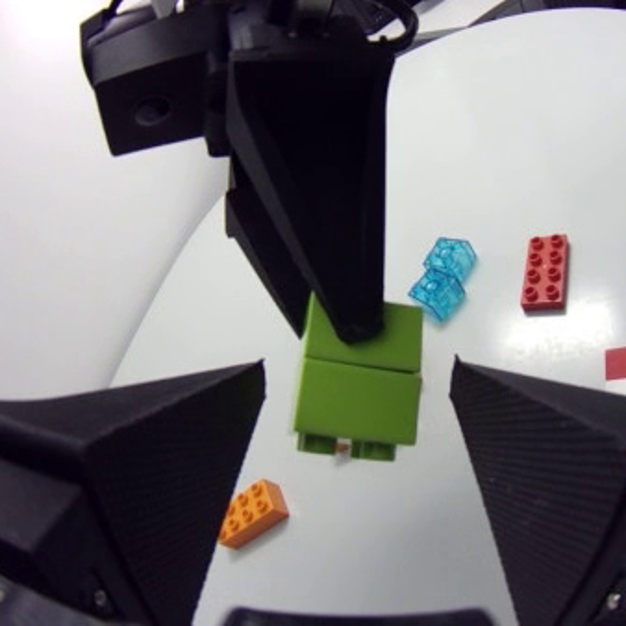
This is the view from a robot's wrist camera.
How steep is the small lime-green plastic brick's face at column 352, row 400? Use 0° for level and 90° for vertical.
46°.

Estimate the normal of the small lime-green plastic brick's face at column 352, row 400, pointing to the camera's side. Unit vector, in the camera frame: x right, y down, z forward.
(-0.01, -0.23, -0.97)

